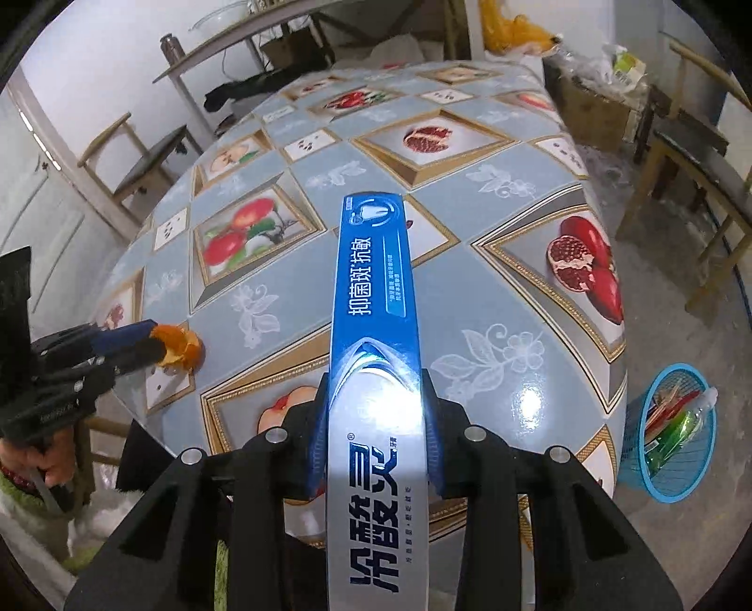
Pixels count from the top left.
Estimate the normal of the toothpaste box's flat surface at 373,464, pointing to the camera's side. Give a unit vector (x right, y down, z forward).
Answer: (-0.02, -0.61, -0.79)
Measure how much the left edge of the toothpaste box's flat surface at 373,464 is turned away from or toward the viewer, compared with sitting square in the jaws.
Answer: 2° away from the viewer
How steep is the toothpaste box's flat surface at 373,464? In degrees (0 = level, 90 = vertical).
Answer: 13°
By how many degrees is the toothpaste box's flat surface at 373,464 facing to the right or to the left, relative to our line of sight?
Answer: 2° to the left
